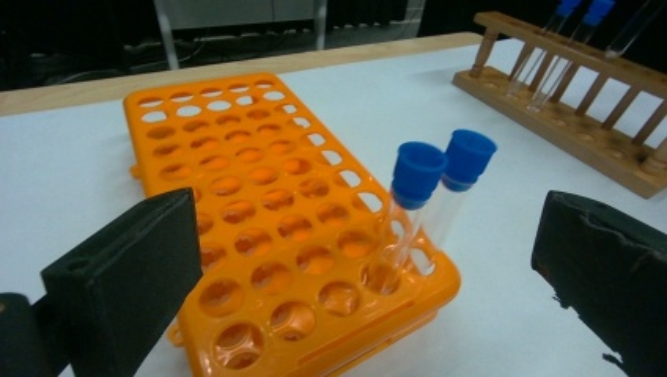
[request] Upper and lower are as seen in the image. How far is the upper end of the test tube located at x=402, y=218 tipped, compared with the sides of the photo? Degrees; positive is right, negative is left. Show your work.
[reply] Ends: upper x=426, y=144; lower x=378, y=292
Result: 18
